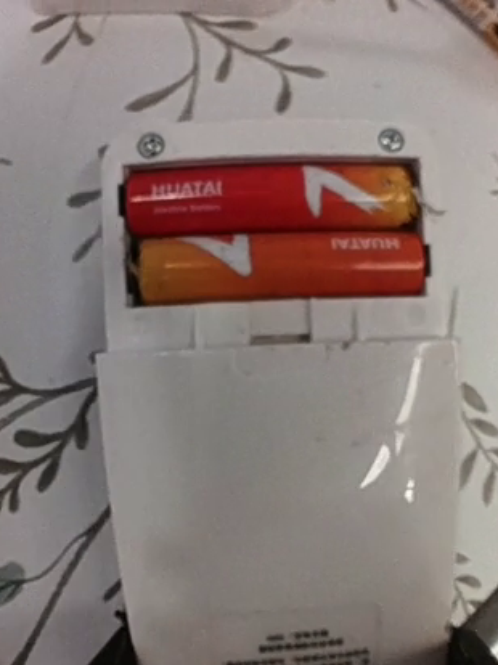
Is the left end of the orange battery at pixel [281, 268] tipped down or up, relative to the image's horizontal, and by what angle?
2° down
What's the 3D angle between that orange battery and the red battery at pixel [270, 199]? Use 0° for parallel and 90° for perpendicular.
1°
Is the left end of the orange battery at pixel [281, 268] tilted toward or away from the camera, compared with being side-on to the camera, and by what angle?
5° toward the camera
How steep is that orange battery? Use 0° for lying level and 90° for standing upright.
2°
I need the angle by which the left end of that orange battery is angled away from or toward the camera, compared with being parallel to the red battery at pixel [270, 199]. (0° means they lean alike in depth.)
0°
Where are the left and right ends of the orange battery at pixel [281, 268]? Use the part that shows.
[136, 275] and [426, 265]
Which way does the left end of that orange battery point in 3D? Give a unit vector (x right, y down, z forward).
[-1.00, 0.05, -0.01]
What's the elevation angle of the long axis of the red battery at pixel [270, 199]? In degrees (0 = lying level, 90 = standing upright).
2°
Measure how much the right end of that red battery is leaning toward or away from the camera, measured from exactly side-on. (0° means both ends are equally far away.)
4° away from the camera
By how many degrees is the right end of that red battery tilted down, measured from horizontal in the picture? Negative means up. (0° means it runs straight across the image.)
-2
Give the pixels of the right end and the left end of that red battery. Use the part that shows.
[416, 198] and [124, 209]
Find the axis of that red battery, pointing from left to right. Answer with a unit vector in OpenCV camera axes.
[1.00, -0.06, 0.01]
